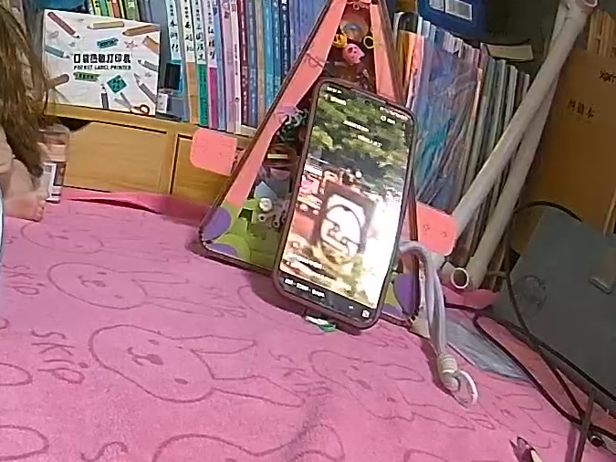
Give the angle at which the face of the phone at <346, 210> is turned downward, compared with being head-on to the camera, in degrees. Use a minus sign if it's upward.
-18
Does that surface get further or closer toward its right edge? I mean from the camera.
Further.
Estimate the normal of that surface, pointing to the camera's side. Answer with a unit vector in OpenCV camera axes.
x=0.14, y=-0.27, z=-0.95
